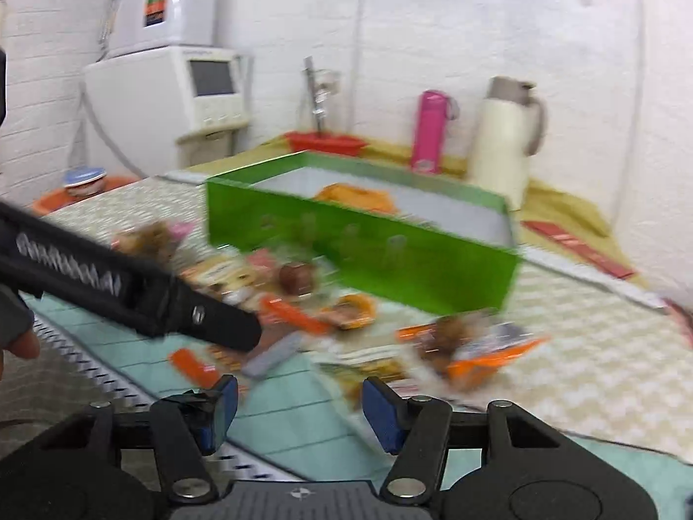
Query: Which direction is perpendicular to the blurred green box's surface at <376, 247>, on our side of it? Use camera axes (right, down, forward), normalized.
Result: (-0.36, 0.38, -0.85)
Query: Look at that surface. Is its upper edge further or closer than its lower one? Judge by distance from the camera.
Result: closer
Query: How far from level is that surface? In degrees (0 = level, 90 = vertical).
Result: 89°
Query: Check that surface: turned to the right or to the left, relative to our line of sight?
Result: left
